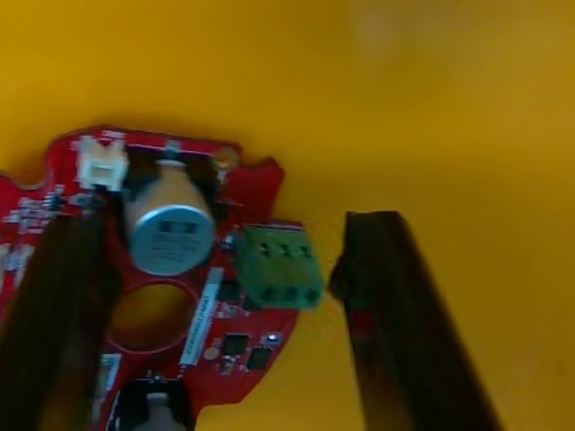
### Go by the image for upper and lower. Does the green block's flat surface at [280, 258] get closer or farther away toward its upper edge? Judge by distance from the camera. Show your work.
Normal (right, down, forward): (0.30, -0.59, -0.75)
Result: Farther away

